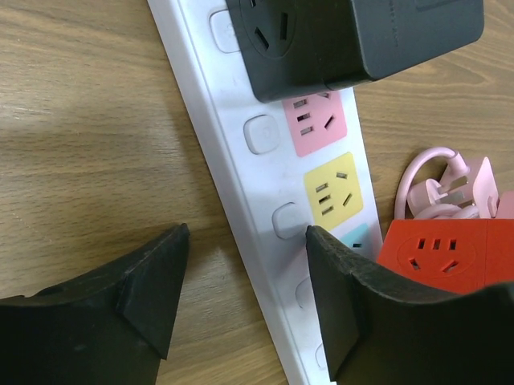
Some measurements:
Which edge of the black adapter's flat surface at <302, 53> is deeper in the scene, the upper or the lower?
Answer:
Lower.
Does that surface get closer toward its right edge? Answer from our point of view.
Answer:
Yes.
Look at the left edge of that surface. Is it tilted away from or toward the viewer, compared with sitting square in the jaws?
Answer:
Away.
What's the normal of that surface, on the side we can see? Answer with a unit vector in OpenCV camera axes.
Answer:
(-0.83, 0.40, -0.39)
